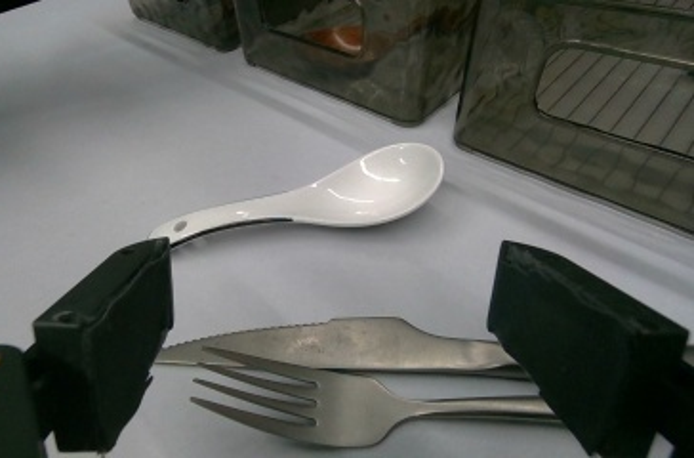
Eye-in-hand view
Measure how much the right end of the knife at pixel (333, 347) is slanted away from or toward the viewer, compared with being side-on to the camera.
4° toward
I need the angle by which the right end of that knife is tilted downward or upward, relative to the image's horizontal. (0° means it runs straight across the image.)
1° down
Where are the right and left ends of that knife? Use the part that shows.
(524, 350) and (157, 344)
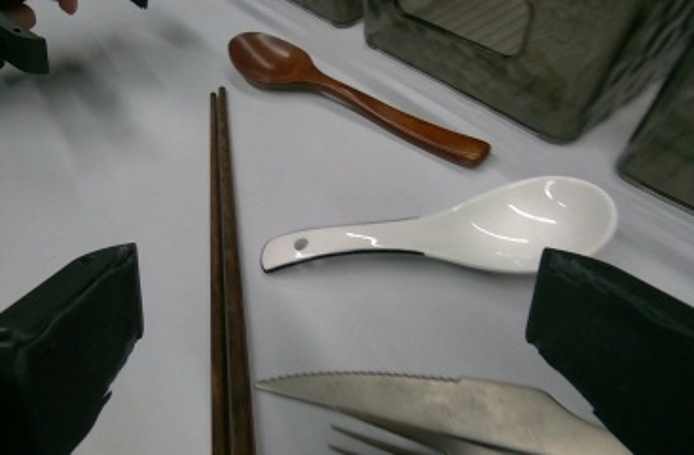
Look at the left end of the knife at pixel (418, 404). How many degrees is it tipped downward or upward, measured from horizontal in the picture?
8° up
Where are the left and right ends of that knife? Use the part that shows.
(257, 382) and (625, 432)
